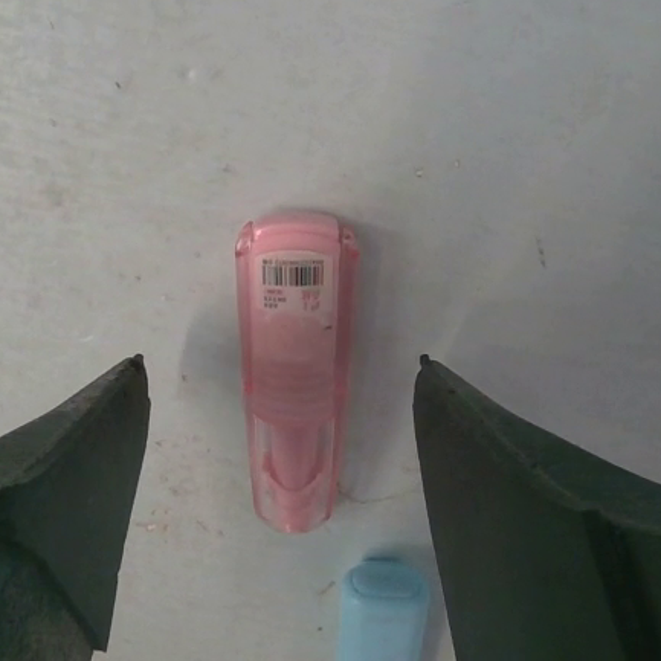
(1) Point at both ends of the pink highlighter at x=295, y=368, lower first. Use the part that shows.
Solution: x=294, y=532 and x=296, y=212
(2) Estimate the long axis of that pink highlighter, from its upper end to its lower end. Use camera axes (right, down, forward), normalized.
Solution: (-0.02, 0.90, 0.43)
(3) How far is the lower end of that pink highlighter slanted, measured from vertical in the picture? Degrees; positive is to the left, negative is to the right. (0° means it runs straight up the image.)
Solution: 0
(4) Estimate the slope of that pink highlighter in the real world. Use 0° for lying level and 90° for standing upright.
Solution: 0 deg.
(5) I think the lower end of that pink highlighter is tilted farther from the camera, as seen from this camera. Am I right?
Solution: Yep.
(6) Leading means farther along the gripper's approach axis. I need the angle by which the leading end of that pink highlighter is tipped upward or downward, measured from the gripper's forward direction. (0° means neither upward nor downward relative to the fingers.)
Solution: Upward by 61 deg.
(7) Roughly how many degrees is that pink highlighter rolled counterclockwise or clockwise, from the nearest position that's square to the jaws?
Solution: 0 deg.
